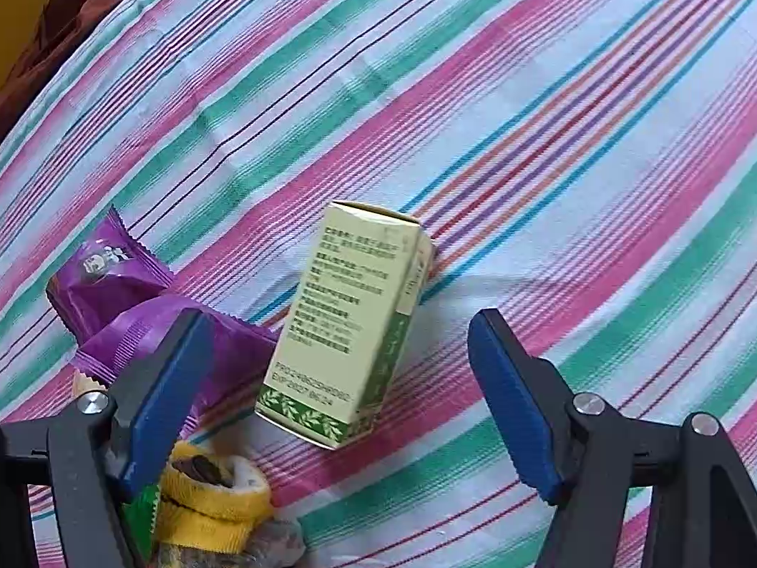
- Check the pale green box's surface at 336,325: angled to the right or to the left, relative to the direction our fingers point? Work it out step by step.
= Normal (right, down, forward): (-0.28, -0.14, -0.95)
Fingers: (-0.09, -0.45, 0.89)
Result: Left.
